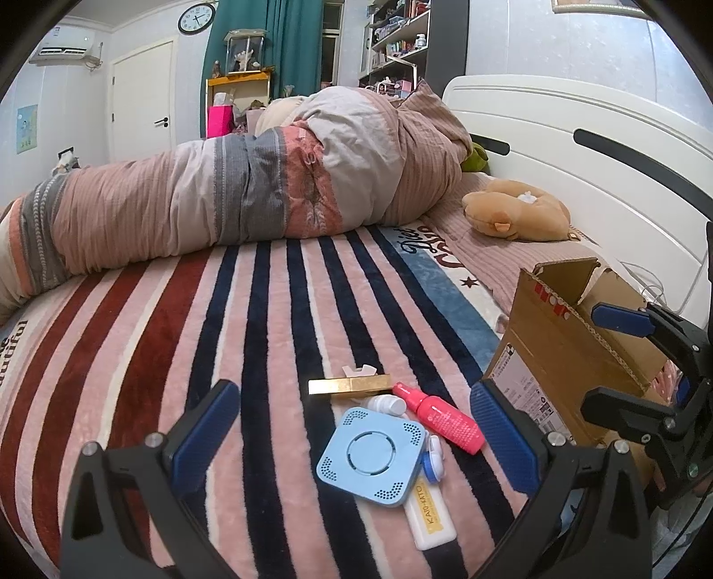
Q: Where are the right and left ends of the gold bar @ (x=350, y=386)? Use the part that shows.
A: (x=391, y=385) and (x=308, y=386)
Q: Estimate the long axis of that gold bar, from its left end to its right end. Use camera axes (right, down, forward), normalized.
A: [1.00, 0.00, 0.06]
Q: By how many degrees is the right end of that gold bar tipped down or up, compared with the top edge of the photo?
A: Up by 1°.
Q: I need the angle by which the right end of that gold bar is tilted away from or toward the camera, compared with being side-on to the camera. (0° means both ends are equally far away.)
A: Away by 2°.
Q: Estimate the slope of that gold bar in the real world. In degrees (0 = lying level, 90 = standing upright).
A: 3°.
